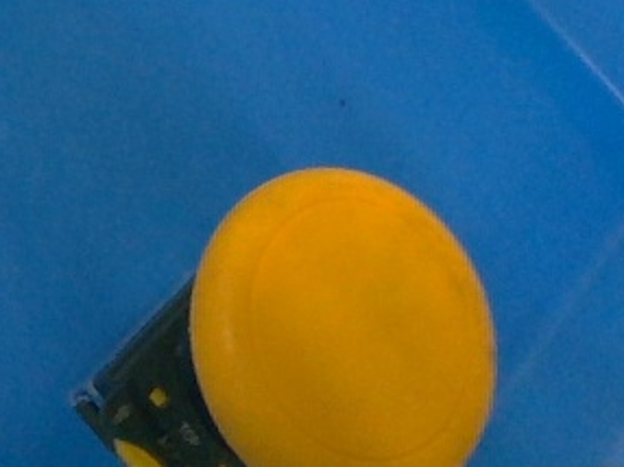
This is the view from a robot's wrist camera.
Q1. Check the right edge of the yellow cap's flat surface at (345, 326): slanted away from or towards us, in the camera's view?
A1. Away.

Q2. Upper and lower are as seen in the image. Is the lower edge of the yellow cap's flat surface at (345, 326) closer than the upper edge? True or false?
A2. True.

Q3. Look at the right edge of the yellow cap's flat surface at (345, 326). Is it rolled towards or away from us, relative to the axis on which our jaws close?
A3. Away.

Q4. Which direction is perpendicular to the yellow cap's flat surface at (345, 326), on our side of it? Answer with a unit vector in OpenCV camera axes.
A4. [0.37, -0.25, -0.90]

